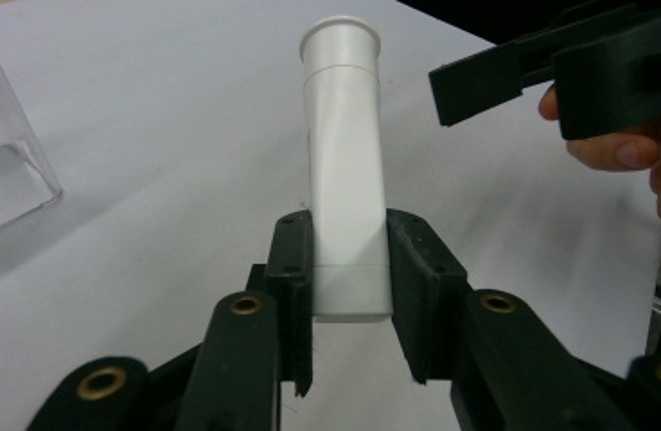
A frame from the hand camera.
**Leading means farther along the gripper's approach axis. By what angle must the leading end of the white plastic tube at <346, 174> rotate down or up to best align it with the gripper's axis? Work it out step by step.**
Ends: upper <337, 16>; lower <354, 321>
Axis, lower to upper (right, down, forward): [-0.04, -0.93, 0.35]
Fingers: [-0.04, -0.30, 0.95]
Result: turn it 52 degrees down

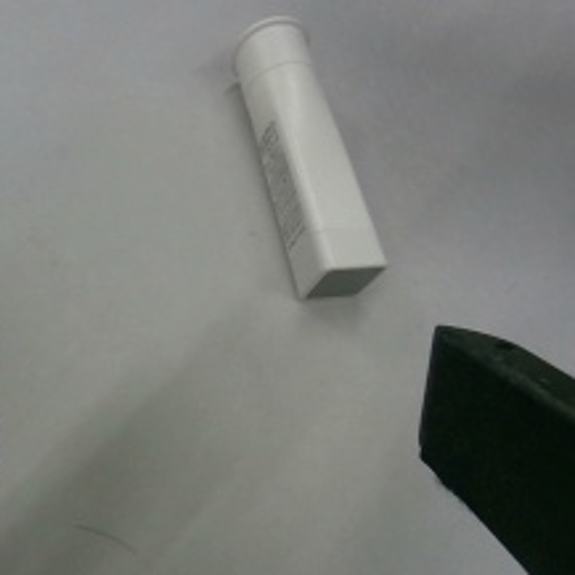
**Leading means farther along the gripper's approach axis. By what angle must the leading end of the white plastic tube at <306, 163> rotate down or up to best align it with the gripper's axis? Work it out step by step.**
Ends: upper <260, 22>; lower <349, 294>
Axis, lower to upper (right, down, forward): [-0.25, -0.89, 0.37]
Fingers: [-0.20, -0.25, 0.95]
Result: turn it 50 degrees down

